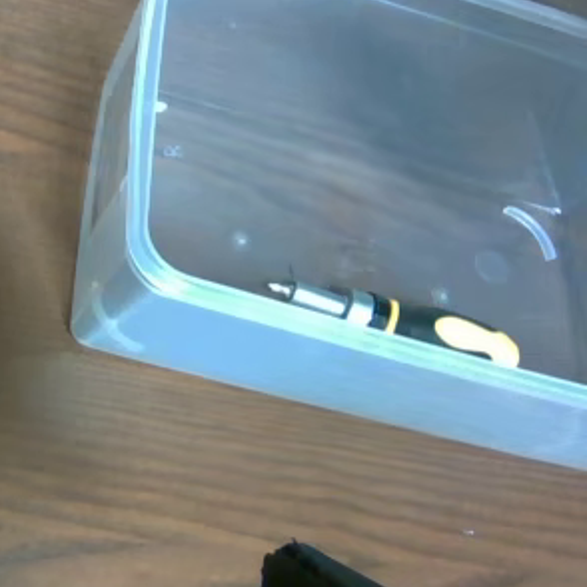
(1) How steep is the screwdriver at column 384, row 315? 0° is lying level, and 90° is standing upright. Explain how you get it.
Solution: Ends: right column 524, row 349; left column 268, row 285
Axis, left to right (right, down, forward): x=0.94, y=0.28, z=0.19
Up: x=0.58, y=-0.37, z=-0.73
Result: 17 degrees
